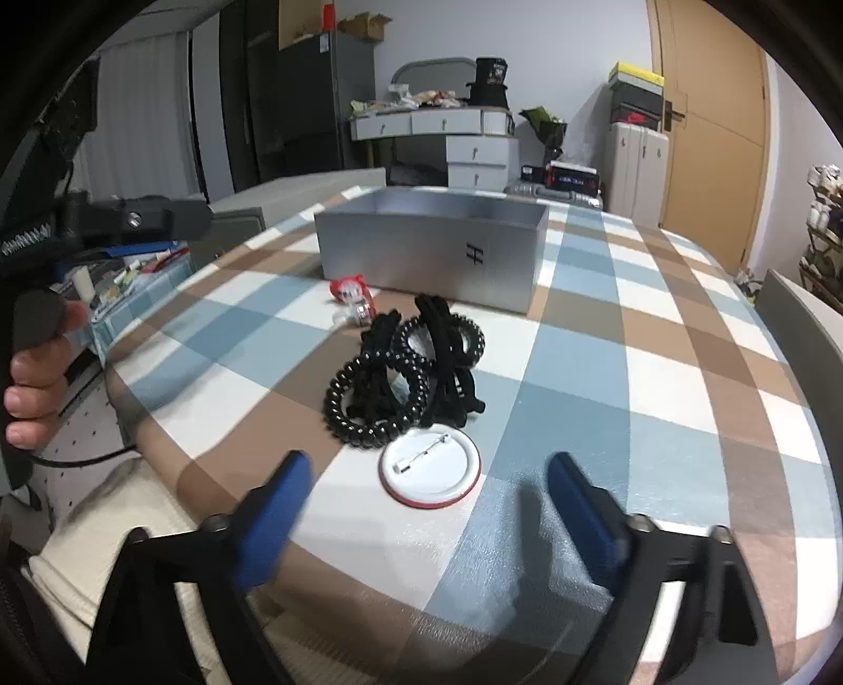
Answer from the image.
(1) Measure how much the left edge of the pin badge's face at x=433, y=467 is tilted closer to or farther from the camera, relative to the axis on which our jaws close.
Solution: Farther by 1°.
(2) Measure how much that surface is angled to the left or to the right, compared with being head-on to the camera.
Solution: 0°.
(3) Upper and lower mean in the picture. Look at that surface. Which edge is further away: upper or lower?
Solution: Upper.
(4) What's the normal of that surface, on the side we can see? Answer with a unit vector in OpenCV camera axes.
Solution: x=-0.03, y=-0.81, z=-0.58
